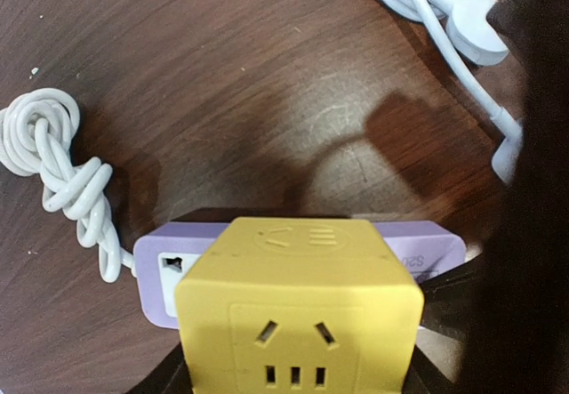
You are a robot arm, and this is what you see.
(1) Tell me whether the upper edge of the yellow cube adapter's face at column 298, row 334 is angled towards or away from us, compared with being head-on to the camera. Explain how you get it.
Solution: Normal (right, down, forward): [-0.06, 0.10, -0.99]
Result: towards
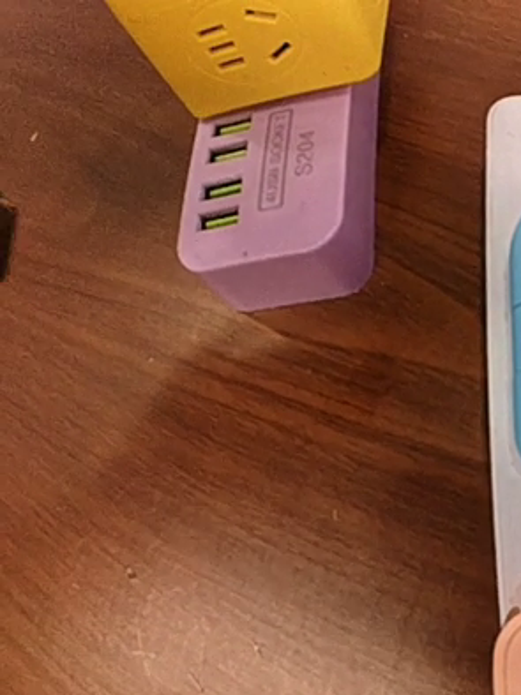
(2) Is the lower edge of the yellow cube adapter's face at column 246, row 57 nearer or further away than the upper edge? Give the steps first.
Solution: Normal (right, down, forward): [-0.02, 0.95, -0.32]
Result: further away
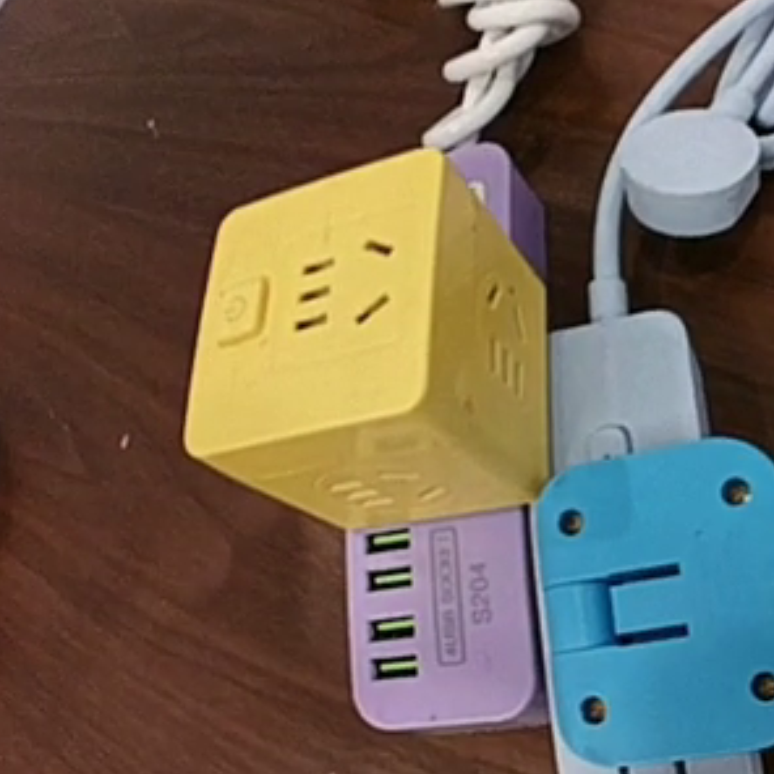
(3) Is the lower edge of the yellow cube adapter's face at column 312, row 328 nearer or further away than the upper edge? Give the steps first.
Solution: Normal (right, down, forward): [-0.51, -0.38, -0.77]
Result: nearer
